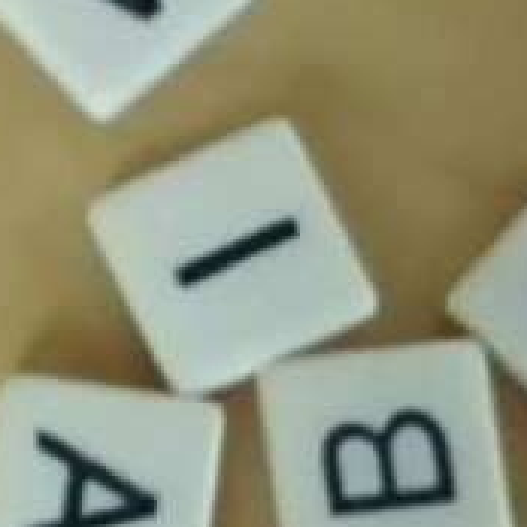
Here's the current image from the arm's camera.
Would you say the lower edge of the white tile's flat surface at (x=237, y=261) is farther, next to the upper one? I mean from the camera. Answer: no
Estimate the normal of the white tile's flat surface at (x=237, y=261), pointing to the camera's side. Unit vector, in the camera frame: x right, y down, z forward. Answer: x=0.09, y=-0.30, z=-0.95
